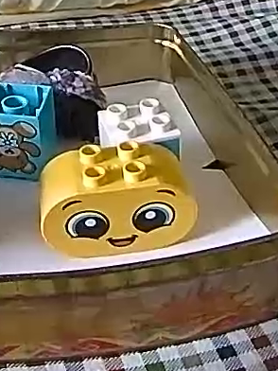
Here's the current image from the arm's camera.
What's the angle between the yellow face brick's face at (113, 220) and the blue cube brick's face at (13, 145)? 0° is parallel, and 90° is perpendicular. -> 12°
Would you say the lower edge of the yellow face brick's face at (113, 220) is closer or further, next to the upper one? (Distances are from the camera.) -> further
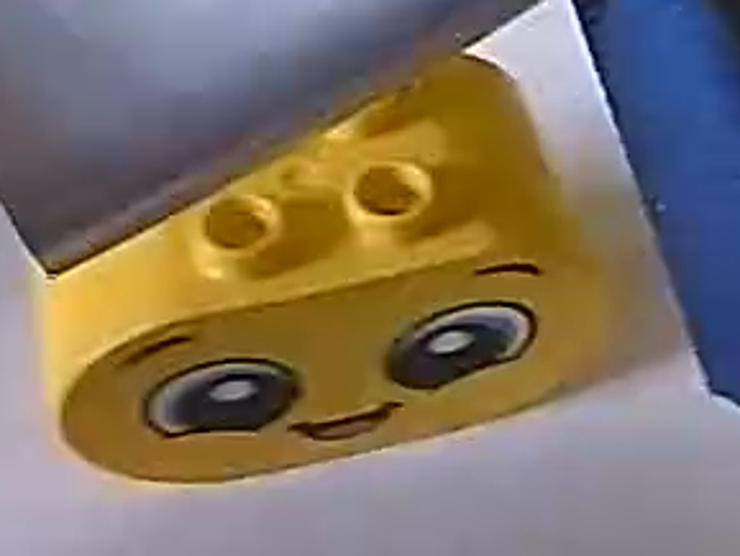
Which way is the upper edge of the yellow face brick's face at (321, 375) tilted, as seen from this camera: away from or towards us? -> towards
